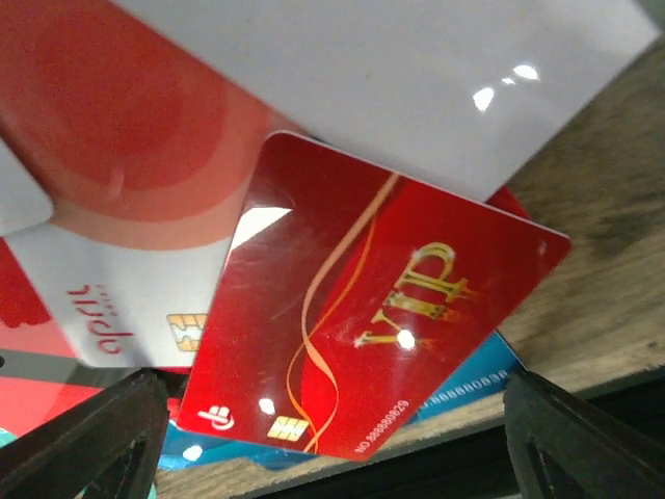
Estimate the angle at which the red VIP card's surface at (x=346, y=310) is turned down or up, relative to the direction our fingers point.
Down by 12 degrees.

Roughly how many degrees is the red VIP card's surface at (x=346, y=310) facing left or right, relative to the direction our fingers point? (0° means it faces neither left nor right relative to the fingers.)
Right by 1 degree.

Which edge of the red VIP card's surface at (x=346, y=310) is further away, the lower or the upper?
Lower.

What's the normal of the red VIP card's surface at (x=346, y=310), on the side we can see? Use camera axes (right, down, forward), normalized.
x=0.00, y=0.60, z=-0.80

